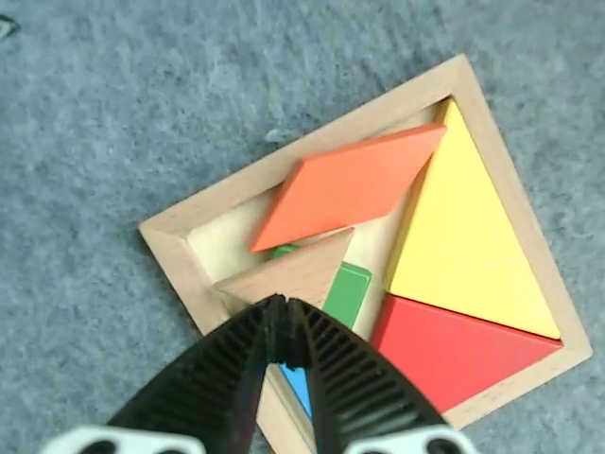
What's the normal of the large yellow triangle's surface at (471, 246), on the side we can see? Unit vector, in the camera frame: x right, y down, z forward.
x=0.08, y=0.13, z=-0.99
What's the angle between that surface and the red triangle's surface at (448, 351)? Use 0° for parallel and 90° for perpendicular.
2°
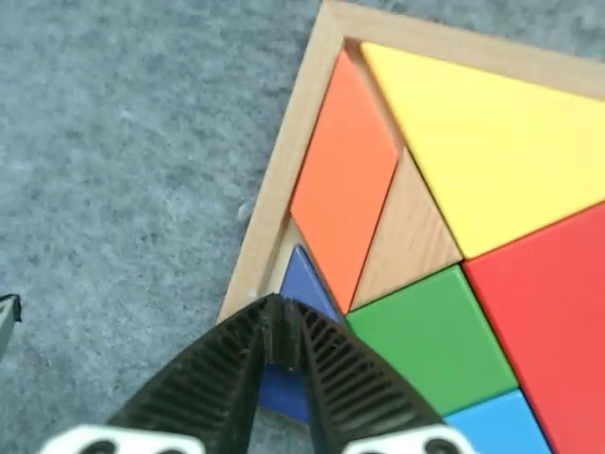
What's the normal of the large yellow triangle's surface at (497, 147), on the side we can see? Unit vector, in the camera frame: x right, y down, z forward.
x=-0.25, y=-0.02, z=-0.97
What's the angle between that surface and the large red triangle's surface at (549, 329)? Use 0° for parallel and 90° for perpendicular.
1°
